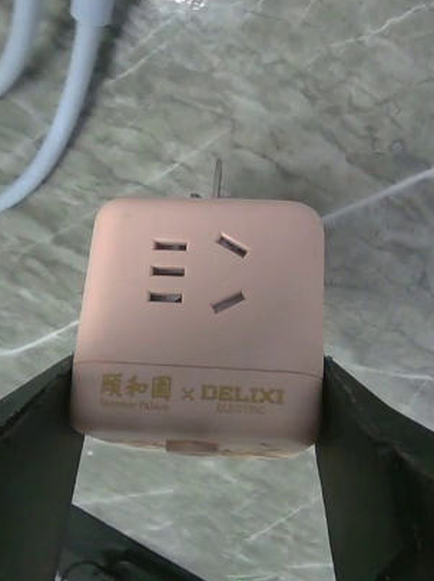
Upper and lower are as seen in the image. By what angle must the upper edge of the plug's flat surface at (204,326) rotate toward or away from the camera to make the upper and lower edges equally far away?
Turn it 16° toward the camera

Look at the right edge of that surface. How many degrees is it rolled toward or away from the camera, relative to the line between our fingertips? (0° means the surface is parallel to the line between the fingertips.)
2° toward the camera

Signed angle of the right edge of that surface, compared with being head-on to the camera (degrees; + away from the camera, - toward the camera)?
-4

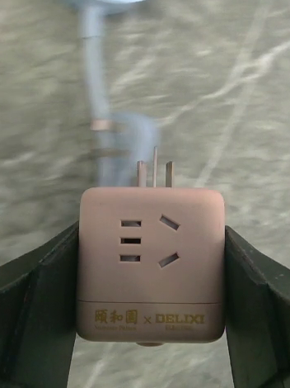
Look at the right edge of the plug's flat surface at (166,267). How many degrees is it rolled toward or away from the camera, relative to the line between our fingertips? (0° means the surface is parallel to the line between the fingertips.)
2° away from the camera

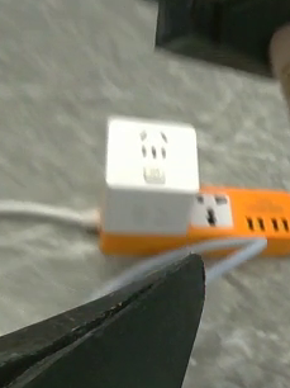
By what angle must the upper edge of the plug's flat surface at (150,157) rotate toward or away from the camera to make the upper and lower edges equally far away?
Turn it 37° toward the camera

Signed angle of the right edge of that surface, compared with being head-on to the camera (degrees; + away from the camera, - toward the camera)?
7

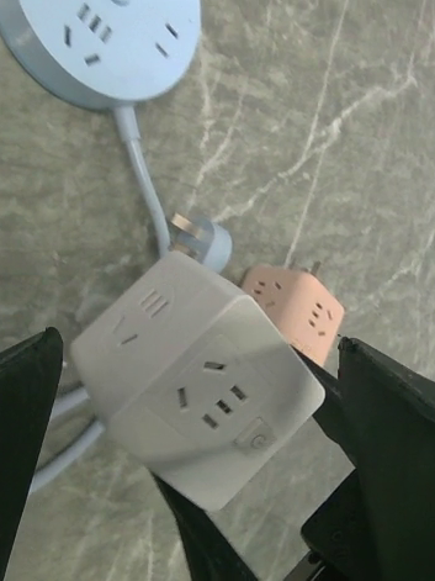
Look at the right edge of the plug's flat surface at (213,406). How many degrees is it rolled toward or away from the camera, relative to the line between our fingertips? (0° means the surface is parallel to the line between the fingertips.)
26° away from the camera

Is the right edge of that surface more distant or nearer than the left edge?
More distant

